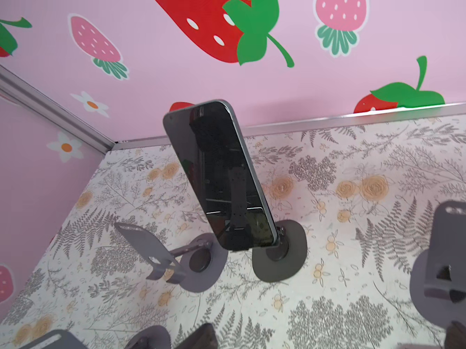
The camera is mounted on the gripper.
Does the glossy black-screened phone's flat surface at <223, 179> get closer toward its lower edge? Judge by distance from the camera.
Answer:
No
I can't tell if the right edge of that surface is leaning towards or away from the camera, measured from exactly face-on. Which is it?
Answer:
Towards
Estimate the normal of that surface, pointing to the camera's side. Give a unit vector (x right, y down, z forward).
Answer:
(-0.46, 0.36, -0.81)
